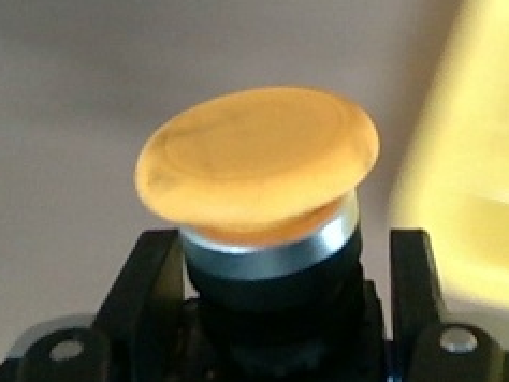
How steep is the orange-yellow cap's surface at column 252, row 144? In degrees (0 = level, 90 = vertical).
89°.

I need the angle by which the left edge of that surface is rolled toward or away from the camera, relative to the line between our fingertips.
Away from the camera by 4°.

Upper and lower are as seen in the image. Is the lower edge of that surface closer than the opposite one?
Yes.

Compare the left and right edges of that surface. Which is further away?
The left edge.

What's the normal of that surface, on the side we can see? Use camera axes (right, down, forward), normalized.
[-0.13, -0.82, -0.56]

